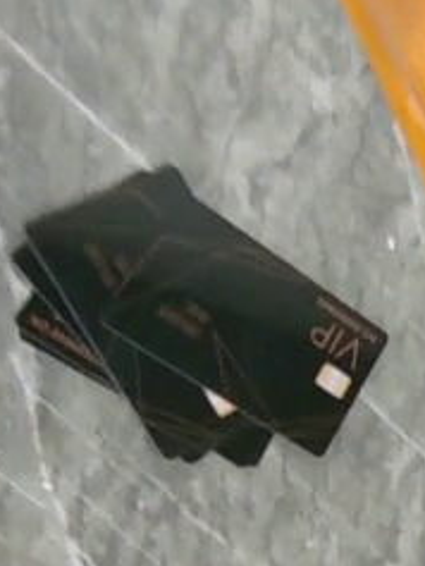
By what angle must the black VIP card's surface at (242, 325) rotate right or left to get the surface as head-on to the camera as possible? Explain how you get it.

Normal (right, down, forward): (0.23, -0.24, -0.94)
Result: turn it 15° left

